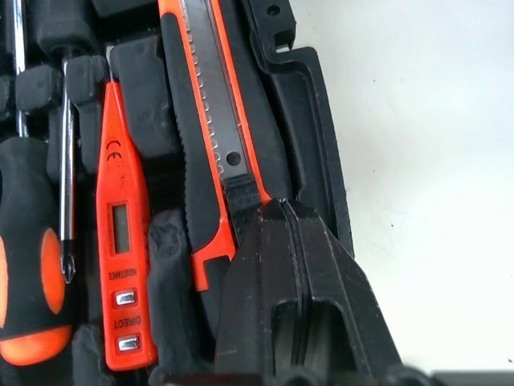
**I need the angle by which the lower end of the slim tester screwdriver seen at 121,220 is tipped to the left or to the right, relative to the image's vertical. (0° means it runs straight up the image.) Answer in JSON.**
{"direction": "right", "degrees": 3}

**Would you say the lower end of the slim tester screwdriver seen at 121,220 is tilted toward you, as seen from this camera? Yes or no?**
Yes.

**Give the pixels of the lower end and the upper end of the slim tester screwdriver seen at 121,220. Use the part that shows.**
129,369 and 114,76

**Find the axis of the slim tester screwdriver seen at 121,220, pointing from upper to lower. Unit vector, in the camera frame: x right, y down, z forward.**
[0.17, 0.95, -0.28]

